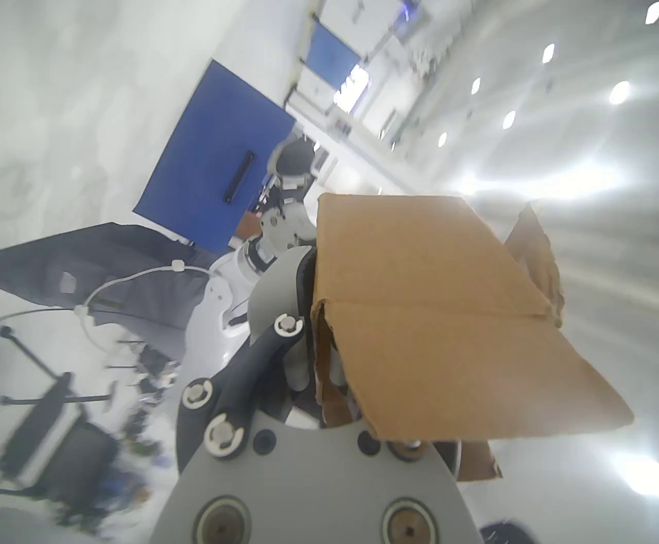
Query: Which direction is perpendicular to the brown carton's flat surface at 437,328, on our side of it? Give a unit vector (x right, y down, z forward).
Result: (0.07, -0.70, -0.72)
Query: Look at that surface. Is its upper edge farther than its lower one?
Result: Yes
